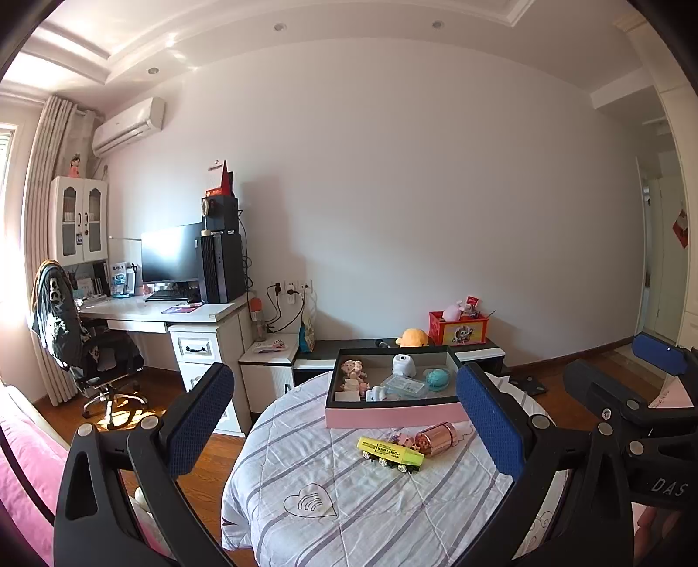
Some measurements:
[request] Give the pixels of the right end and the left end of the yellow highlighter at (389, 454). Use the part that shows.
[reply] (421, 465) and (357, 443)
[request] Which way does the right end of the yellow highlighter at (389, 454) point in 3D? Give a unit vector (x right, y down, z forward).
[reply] (0.86, 0.12, -0.50)
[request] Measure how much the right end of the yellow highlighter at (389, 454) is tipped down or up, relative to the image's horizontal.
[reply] 19 deg down
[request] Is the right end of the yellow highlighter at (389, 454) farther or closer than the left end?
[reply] closer
